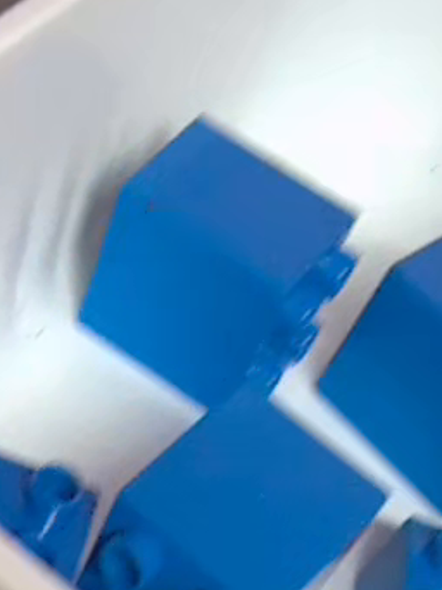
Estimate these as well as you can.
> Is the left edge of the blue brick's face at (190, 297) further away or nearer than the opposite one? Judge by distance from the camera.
Further away.
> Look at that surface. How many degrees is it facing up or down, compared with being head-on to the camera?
27° down.
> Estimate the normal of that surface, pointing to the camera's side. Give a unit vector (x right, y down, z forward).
(-0.38, 0.42, -0.82)
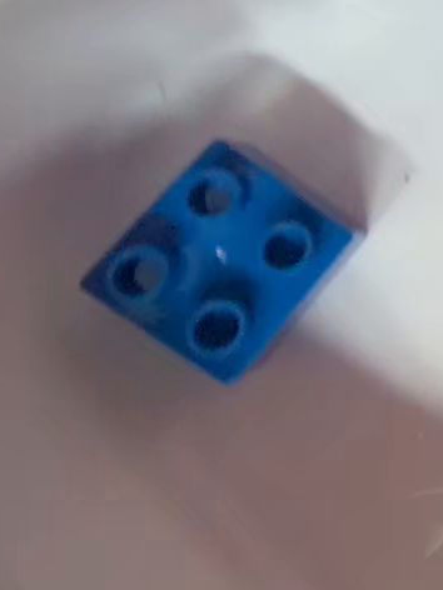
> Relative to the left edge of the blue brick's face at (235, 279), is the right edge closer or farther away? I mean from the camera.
Closer.
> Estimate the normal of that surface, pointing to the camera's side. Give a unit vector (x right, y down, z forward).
(-0.22, 0.06, -0.97)
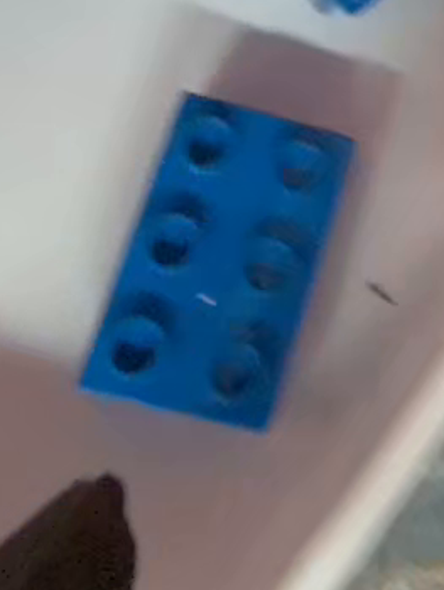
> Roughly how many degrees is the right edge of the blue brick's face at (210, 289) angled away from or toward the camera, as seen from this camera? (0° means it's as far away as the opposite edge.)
8° toward the camera.
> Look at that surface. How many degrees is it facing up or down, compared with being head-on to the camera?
2° up.
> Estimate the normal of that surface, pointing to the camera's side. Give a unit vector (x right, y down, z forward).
(-0.12, -0.03, -0.99)
